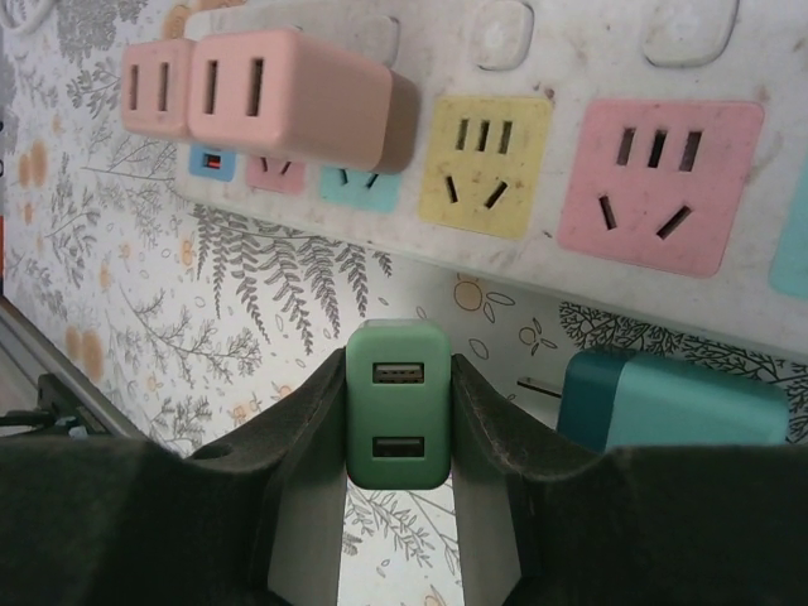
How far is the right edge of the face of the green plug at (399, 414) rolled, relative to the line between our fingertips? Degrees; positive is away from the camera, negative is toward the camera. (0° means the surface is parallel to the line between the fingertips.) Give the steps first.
Normal (right, down, forward): x=0.04, y=0.03, z=-1.00
Line between the fingertips: x=1.00, y=0.00, z=-0.01
Result: 3
